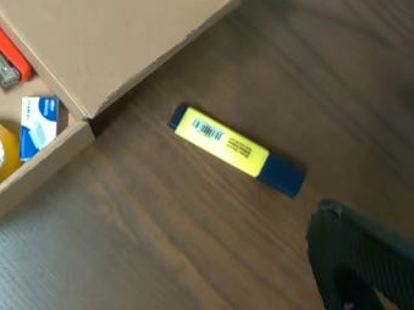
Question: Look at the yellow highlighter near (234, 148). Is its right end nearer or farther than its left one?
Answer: farther

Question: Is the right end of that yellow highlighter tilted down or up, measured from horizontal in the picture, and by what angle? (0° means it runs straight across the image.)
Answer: down by 30°

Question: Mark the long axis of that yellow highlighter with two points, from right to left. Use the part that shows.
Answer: (301, 187) and (173, 114)

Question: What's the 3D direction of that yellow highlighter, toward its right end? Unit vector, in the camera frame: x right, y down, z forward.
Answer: (0.86, 0.50, 0.13)

